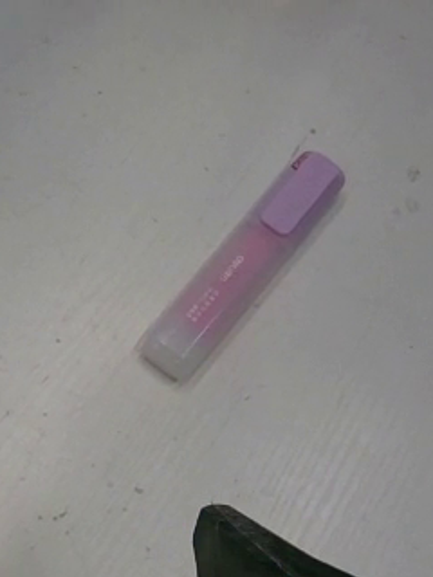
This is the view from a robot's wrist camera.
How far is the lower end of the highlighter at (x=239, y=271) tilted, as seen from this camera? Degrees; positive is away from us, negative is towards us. -23
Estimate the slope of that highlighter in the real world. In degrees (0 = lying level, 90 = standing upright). 6°
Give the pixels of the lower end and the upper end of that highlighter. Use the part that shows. (x=157, y=368) and (x=332, y=161)
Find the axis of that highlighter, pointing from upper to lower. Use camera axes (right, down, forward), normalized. [-0.60, 0.72, -0.35]
